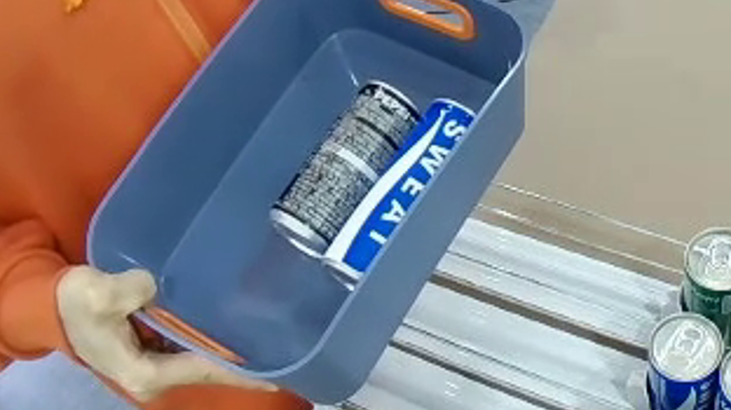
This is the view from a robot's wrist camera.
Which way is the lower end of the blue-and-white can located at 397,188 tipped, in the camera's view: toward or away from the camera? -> Toward
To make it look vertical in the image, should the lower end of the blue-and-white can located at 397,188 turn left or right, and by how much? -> Turn it right by 35°
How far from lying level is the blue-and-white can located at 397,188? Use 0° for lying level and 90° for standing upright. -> 4°
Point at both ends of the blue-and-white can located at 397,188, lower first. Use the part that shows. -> 337,276 and 459,102
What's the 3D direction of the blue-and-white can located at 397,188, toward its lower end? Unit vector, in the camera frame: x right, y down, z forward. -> x=-0.56, y=0.79, z=-0.24
